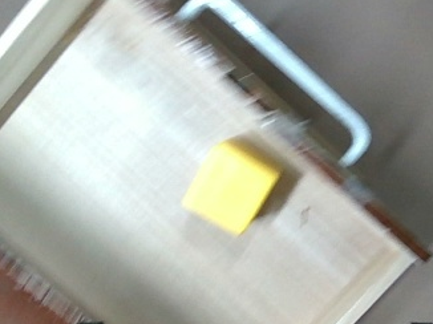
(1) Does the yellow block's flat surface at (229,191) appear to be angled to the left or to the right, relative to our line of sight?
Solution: Left.
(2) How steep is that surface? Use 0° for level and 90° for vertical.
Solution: 2 degrees.
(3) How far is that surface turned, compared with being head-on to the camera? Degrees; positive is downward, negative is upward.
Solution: 11
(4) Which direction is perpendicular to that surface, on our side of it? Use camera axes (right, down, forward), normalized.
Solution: (-0.27, 0.13, -0.95)
